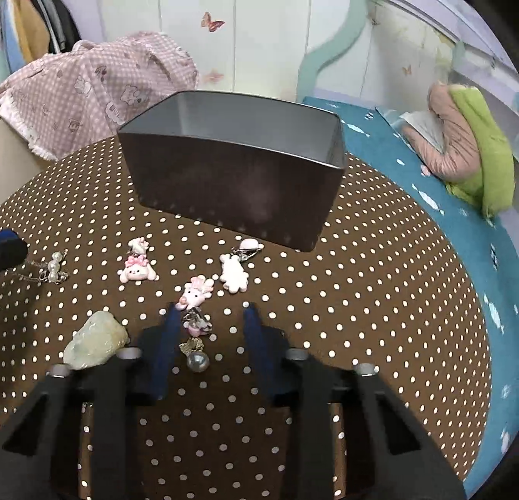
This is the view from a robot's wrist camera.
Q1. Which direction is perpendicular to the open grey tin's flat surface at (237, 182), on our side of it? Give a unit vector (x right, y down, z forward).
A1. (-0.28, 0.75, -0.60)

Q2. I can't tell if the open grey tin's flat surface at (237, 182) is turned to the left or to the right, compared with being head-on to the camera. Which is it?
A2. left

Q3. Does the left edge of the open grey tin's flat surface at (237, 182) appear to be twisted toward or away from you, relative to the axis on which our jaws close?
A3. away

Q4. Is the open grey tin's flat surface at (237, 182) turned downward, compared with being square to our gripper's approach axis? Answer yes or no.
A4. yes

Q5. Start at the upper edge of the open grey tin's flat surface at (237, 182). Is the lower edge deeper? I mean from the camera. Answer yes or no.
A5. yes

